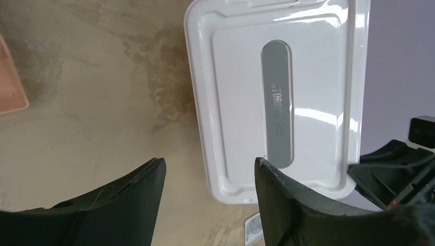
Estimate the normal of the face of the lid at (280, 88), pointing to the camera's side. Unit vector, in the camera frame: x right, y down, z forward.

[-0.09, 0.27, -0.96]

